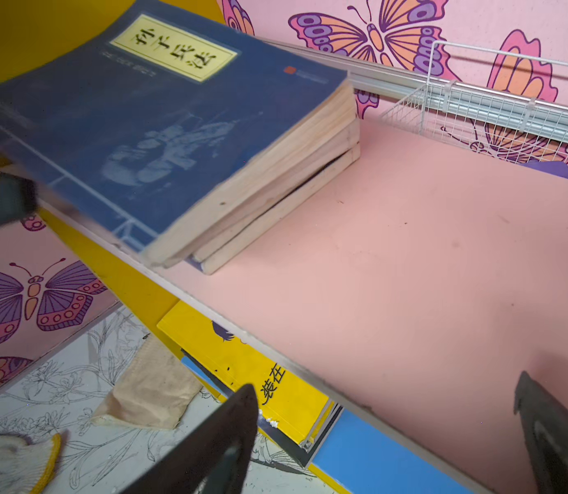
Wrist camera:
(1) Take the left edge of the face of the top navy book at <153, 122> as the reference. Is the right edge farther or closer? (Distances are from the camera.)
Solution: Closer
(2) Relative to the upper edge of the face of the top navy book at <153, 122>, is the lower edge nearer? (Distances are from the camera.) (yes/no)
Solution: Yes
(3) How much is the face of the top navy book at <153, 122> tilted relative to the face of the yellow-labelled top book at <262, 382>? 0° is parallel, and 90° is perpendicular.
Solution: 5°
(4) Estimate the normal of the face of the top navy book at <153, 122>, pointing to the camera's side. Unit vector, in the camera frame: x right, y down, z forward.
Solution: [-0.31, -0.52, -0.80]
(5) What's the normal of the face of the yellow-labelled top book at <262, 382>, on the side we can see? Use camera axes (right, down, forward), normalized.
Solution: [-0.27, -0.59, -0.76]
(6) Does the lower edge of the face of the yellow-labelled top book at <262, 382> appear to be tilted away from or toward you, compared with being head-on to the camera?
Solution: Toward
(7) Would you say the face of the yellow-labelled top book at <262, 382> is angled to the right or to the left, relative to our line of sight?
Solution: Left
